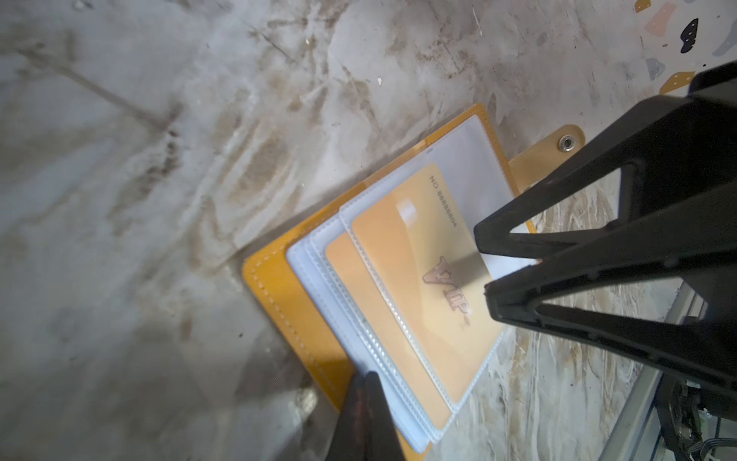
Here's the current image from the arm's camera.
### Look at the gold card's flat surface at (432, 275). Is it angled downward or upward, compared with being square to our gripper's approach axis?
up

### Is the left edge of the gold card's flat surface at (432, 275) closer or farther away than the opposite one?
closer

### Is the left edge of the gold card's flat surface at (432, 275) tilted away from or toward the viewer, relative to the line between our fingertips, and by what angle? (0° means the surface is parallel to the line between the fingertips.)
30 degrees toward

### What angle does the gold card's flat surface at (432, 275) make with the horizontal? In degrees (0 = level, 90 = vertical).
0 degrees

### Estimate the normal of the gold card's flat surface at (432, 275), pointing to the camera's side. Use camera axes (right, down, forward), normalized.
(0.53, -0.16, -0.84)

